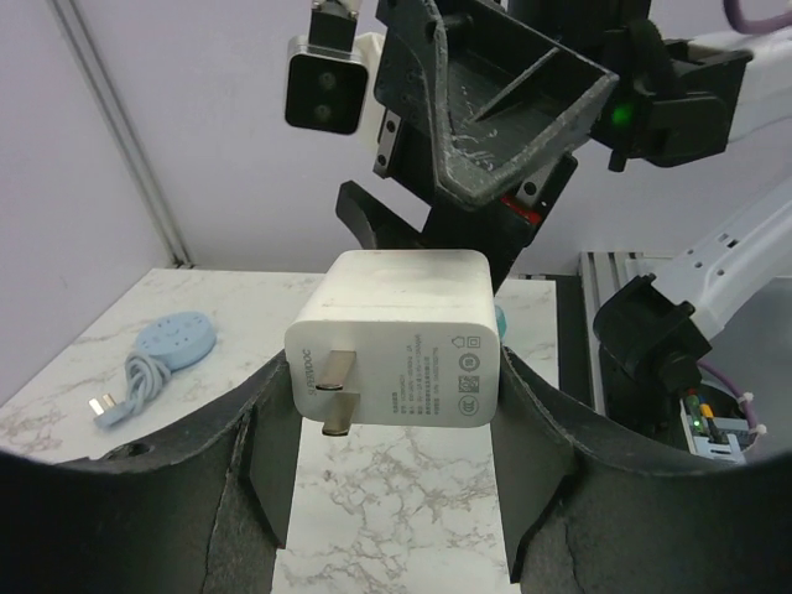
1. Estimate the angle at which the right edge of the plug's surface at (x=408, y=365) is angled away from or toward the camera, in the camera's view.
toward the camera by 7°
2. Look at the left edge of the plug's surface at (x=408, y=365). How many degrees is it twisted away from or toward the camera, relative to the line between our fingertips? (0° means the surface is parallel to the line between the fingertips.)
away from the camera by 6°
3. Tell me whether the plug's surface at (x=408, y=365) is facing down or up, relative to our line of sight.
down
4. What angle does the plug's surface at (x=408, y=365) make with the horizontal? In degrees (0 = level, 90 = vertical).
76°
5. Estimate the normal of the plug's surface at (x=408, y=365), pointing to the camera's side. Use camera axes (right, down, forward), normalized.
[-0.13, 0.39, -0.91]
